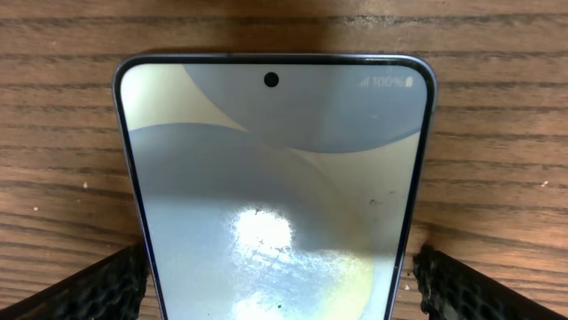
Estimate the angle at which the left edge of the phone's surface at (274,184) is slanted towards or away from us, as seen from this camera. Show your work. Normal (right, down, forward): (-0.02, 0.38, -0.93)
Result: away from us by 3 deg
